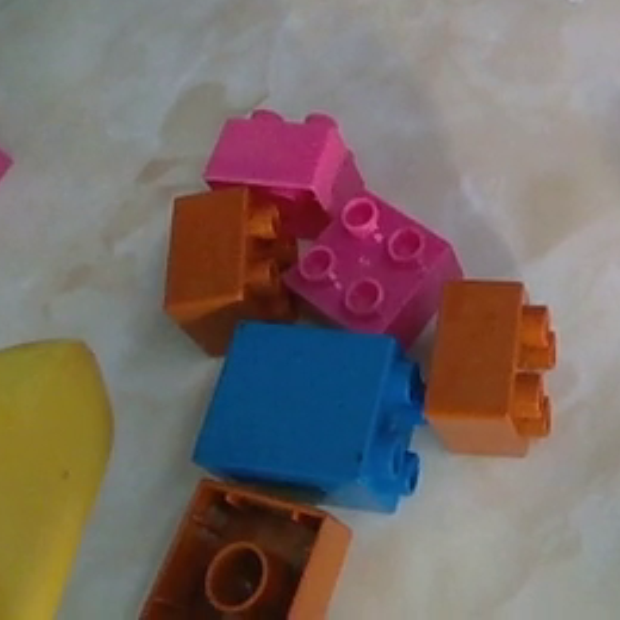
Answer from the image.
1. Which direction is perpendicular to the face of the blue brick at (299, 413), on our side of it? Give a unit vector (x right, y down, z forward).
(-0.32, -0.39, -0.87)
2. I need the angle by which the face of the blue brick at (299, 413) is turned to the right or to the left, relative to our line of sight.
20 degrees to the left
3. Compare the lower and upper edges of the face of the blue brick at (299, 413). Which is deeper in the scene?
The upper edge
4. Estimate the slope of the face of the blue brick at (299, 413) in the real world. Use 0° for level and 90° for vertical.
0 degrees
